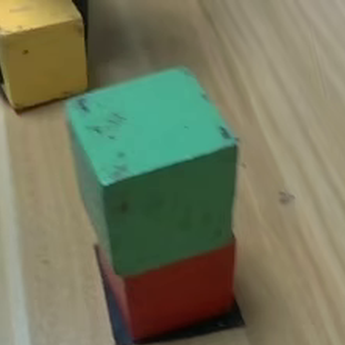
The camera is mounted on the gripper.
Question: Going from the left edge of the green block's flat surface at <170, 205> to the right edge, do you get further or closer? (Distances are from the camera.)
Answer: Further

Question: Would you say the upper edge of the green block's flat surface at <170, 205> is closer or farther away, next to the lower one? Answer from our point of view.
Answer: Closer

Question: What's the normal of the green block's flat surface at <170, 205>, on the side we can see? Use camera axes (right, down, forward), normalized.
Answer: x=0.35, y=0.59, z=-0.73

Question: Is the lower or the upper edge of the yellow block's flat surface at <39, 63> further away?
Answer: Lower

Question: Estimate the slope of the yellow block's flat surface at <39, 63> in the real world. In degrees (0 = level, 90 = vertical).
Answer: 85°

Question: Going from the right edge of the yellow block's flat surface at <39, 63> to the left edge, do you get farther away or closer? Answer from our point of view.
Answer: Closer

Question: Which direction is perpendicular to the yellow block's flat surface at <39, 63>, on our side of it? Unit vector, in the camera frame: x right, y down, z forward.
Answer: x=0.36, y=0.55, z=-0.76

